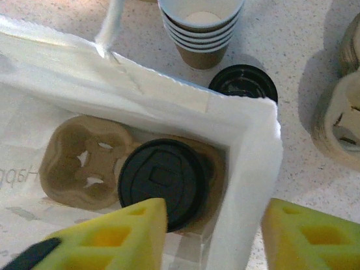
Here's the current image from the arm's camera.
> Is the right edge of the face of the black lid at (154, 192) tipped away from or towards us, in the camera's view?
towards
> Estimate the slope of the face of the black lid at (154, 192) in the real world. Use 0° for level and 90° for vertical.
6°
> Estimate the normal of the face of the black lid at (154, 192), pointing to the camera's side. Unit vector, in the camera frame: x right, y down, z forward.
[-0.20, -0.13, -0.97]
